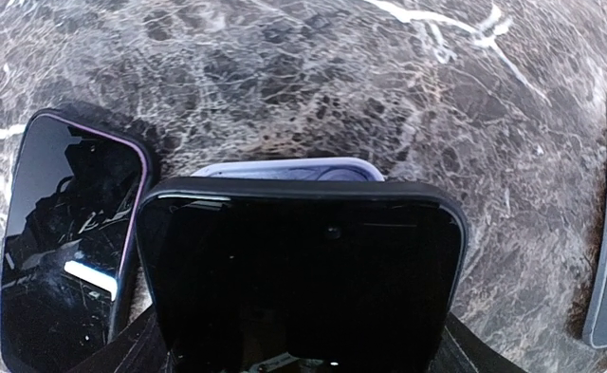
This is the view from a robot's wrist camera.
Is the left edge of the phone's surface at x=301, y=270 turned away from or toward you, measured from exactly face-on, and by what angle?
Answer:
away from me by 3°
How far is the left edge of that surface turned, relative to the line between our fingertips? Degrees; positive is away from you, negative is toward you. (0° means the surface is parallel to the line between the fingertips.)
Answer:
3
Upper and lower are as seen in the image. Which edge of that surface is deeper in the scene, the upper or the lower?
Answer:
the lower edge
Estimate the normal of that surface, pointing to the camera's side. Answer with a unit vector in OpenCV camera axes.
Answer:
[-0.04, 0.31, -0.95]
